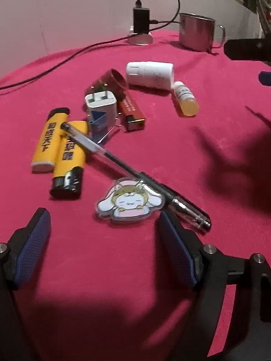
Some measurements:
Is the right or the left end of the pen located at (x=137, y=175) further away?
Left.
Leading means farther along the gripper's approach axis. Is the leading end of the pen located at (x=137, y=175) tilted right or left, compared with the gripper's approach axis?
Left.
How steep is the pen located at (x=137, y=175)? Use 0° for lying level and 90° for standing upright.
3°.
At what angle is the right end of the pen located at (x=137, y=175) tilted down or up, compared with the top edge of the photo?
Down by 33°.
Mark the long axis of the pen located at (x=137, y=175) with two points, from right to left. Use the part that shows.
(x=212, y=225) and (x=60, y=125)
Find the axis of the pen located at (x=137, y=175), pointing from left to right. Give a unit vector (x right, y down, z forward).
x=0.80, y=0.54, z=-0.24
